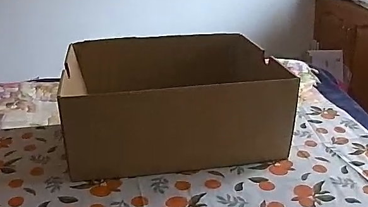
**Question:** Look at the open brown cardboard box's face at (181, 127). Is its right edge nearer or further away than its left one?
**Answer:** further away

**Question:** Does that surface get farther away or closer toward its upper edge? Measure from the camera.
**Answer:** closer

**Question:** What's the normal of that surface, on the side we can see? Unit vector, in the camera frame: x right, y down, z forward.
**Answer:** (0.22, 0.45, -0.87)

